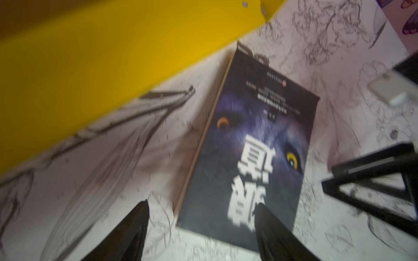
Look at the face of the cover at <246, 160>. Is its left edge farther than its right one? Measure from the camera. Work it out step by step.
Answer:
Normal (right, down, forward): (0.36, -0.22, -0.91)
Result: No
